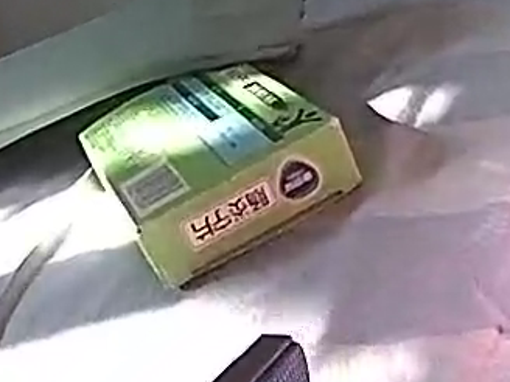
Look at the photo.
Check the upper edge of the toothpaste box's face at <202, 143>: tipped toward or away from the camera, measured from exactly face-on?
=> away from the camera
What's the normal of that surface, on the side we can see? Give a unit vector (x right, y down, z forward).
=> [-0.38, -0.82, -0.41]
